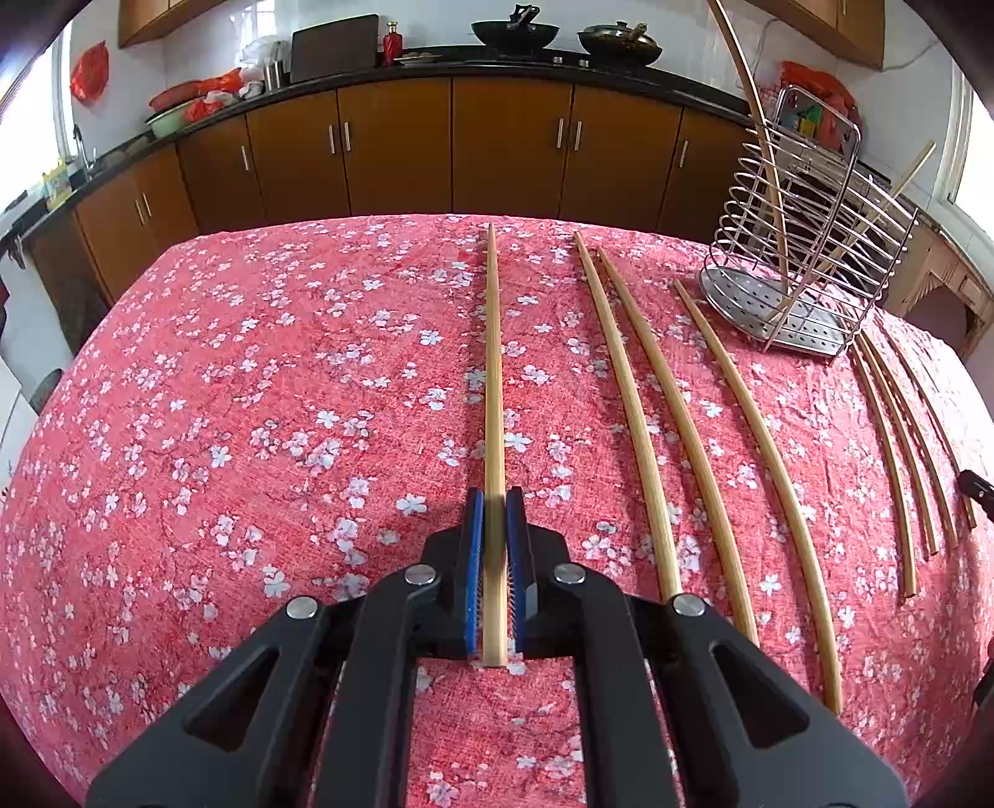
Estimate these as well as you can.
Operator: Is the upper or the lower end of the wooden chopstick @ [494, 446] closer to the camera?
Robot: lower
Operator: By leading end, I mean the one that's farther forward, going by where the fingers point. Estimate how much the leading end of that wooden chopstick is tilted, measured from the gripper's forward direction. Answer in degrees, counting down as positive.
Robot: -35
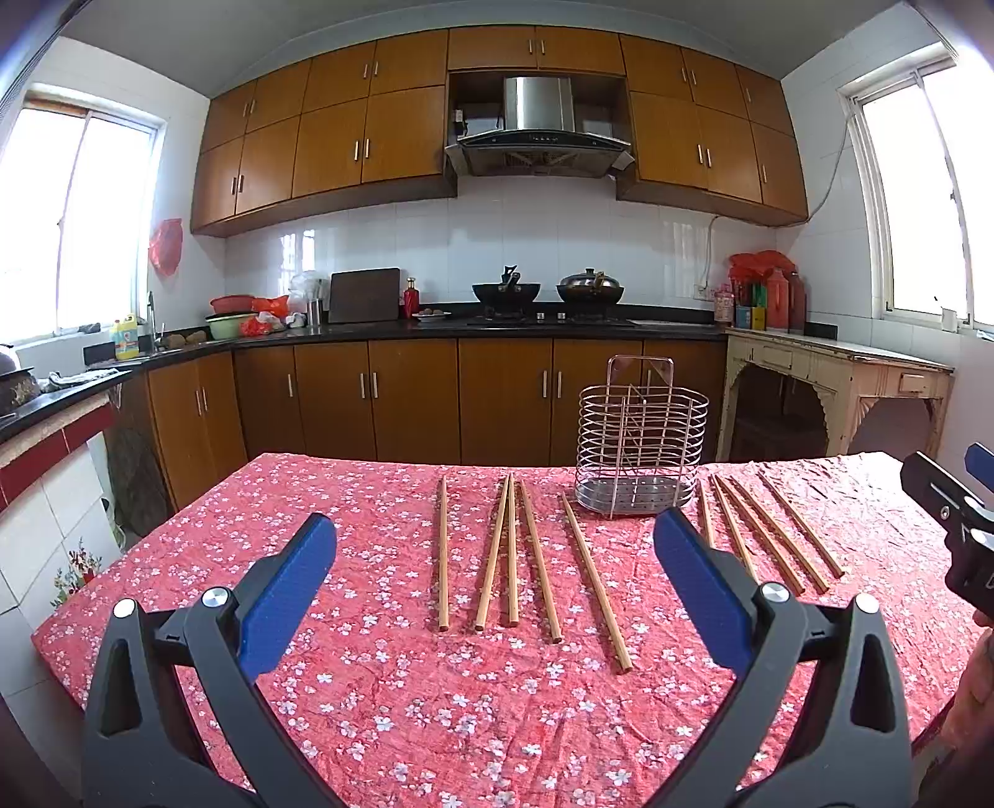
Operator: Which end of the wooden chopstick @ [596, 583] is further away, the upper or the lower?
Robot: upper
